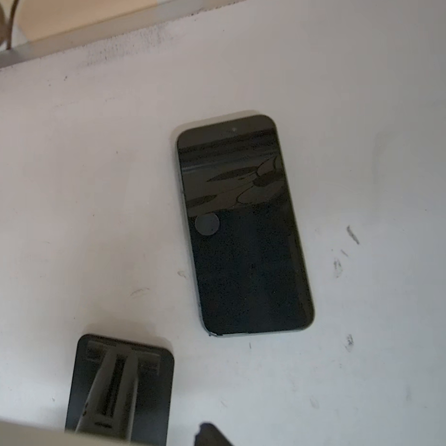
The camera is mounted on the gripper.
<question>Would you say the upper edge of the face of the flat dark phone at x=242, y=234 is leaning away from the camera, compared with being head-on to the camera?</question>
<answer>yes</answer>
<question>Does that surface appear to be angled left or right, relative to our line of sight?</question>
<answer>right</answer>
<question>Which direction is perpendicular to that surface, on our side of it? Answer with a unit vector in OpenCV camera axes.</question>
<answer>(0.21, -0.28, -0.94)</answer>
